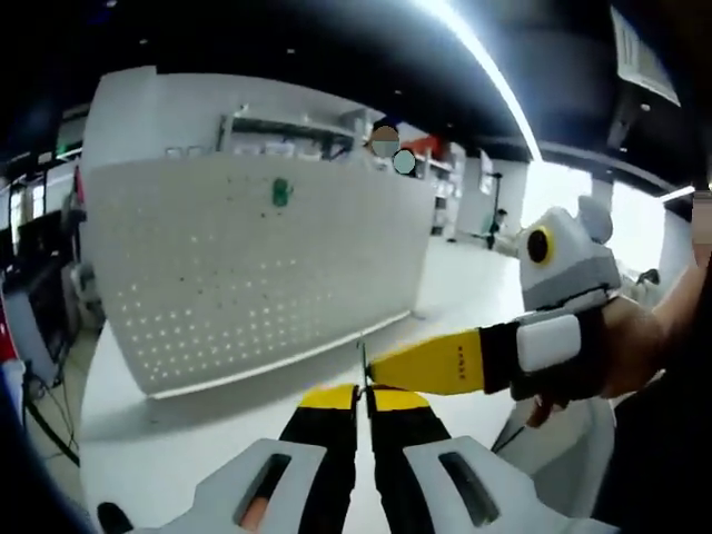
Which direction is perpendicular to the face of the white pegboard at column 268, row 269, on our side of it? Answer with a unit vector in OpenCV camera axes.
[0.65, 0.29, -0.71]
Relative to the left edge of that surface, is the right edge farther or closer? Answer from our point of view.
Farther.
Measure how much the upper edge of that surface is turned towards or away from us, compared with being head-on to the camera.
18 degrees towards.
